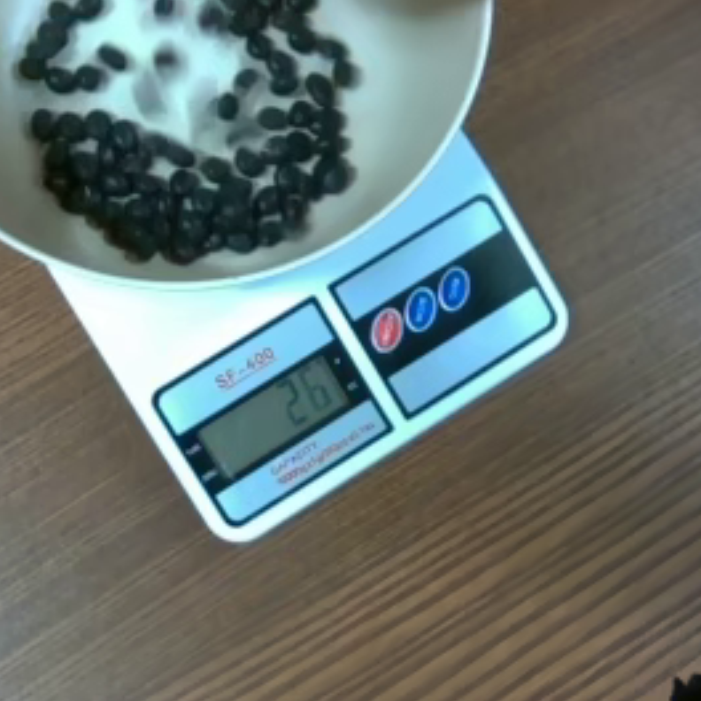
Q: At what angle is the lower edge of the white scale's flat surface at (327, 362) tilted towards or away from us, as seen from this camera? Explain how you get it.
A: Normal (right, down, forward): [0.18, -0.05, -0.98]
Result: Towards us by 2°.
